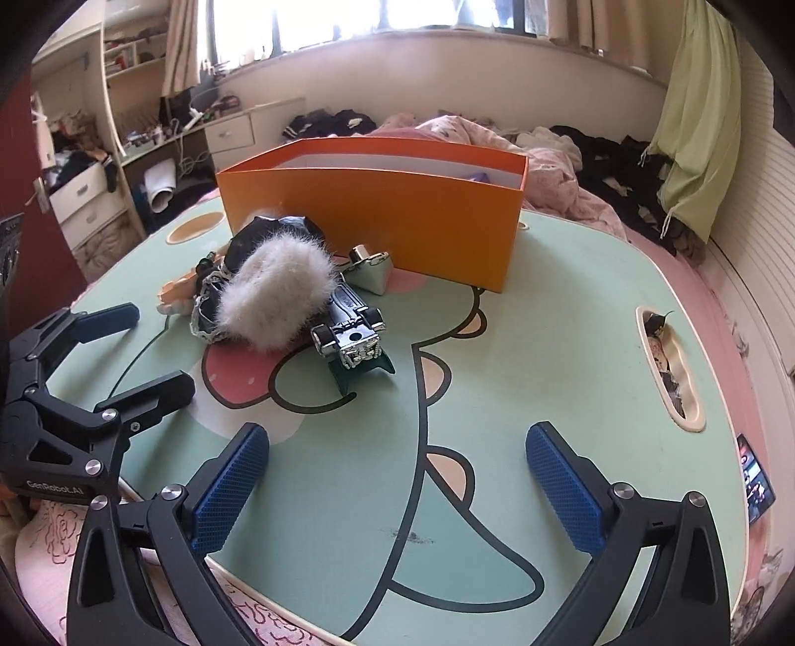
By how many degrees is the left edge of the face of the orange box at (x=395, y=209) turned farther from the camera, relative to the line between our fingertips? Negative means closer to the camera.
23

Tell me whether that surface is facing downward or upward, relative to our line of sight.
down

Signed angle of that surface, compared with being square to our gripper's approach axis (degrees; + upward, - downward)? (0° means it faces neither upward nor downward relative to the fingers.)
-31

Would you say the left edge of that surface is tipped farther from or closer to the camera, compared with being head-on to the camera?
farther

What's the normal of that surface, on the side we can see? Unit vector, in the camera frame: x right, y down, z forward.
(-0.40, 0.63, -0.66)

